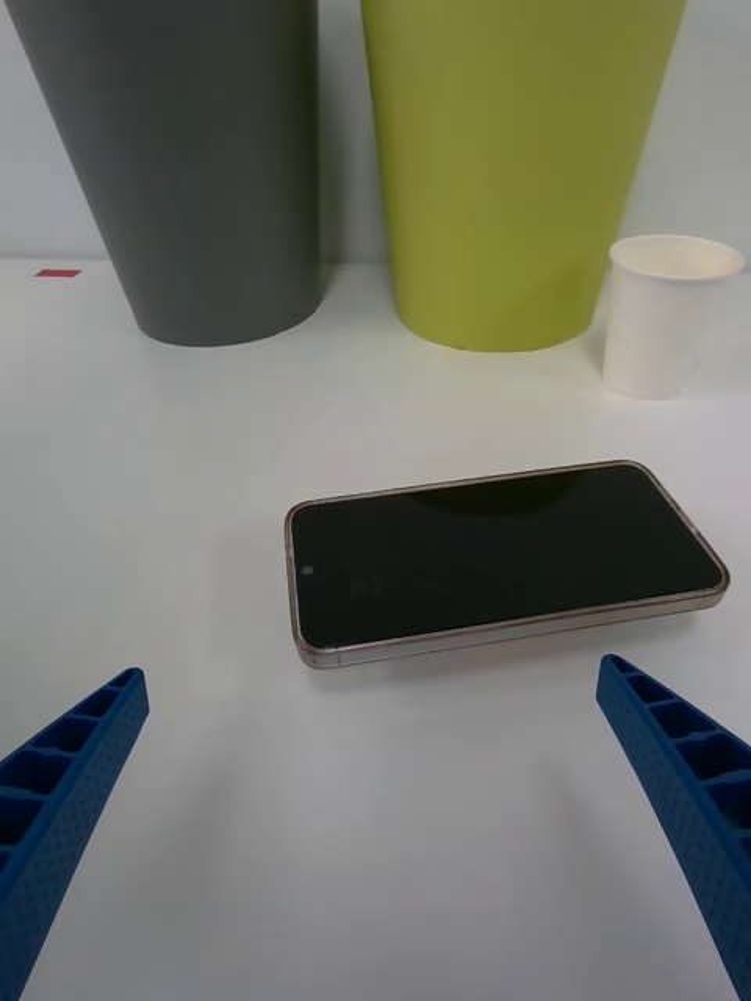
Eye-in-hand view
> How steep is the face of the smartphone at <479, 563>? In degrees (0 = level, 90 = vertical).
1 deg
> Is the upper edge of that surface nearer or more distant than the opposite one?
More distant
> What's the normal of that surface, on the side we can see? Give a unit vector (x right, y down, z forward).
x=-0.03, y=-0.74, z=-0.67
